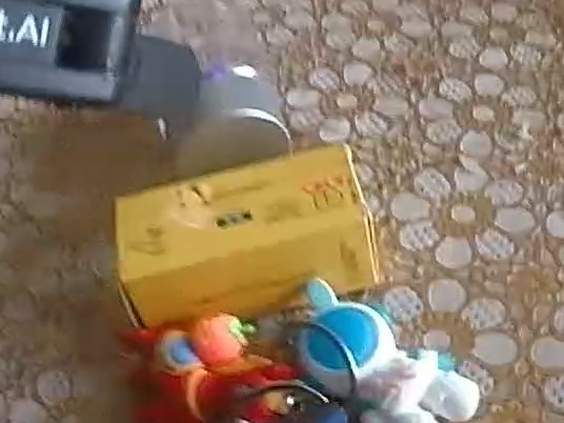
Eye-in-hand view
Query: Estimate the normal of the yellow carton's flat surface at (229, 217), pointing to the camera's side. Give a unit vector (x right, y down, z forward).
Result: [-0.17, -0.63, -0.76]
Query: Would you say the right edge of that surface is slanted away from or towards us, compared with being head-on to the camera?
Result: towards us
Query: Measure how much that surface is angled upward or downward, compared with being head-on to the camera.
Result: upward by 40°
